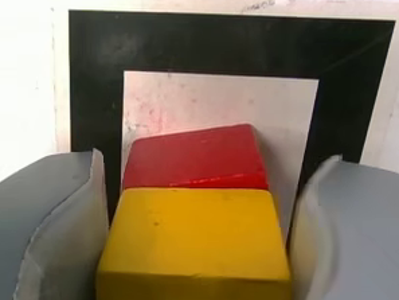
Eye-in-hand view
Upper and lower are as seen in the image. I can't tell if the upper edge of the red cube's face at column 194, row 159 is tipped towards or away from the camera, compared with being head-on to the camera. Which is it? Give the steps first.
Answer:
Normal (right, down, forward): (-0.10, -0.93, -0.37)
Result: away from the camera
